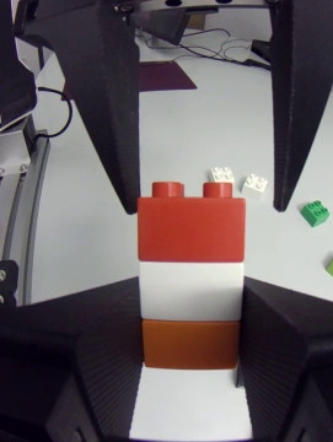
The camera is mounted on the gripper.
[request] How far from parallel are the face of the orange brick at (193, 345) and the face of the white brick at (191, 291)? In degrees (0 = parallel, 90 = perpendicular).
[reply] 3 deg
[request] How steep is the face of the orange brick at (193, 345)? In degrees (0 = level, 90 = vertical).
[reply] 48 deg
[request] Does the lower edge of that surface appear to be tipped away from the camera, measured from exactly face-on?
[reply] yes
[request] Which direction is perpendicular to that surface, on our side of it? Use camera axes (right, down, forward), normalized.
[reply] (-0.10, 0.12, -0.99)
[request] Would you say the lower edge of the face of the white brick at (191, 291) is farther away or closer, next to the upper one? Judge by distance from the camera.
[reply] farther away
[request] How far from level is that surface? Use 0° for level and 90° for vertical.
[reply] 45 deg
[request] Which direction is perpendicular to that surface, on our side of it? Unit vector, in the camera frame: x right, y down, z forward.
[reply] (-0.09, 0.08, -0.99)
